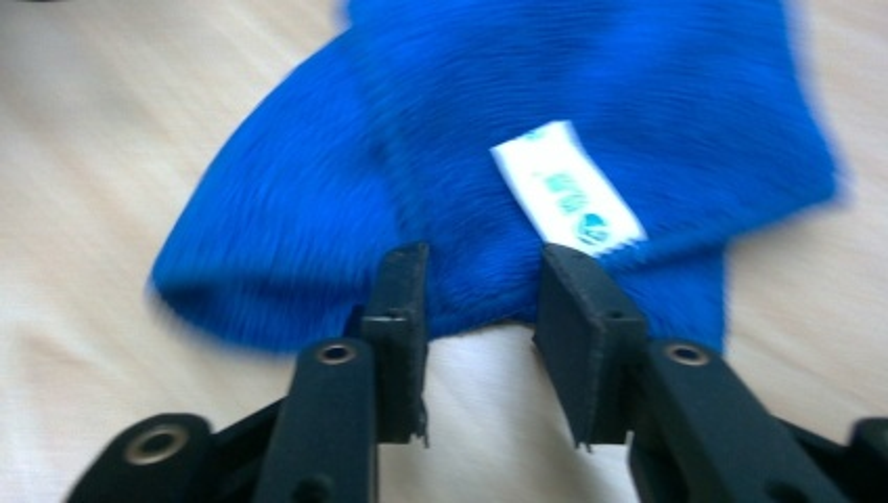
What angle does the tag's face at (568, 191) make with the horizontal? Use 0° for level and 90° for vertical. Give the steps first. Normal (right, down, forward): (0.06, -0.31, -0.95)
Up: (-0.01, -0.45, -0.89)
Result: 10°
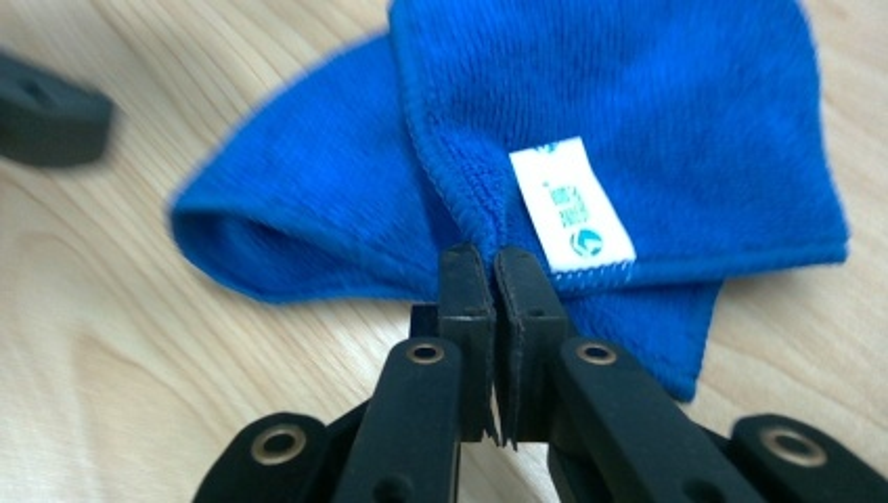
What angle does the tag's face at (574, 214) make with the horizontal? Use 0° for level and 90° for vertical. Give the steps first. Normal (right, down, forward): (0.01, -0.47, -0.88)
Up: (-0.01, -0.50, -0.87)
Result: 2°
